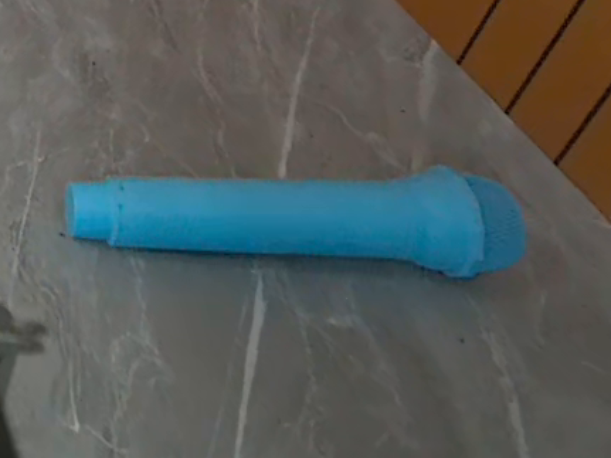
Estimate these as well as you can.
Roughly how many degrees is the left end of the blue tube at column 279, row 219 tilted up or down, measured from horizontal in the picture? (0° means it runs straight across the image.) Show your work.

Ends: left column 66, row 211; right column 525, row 228
Result: 2° up

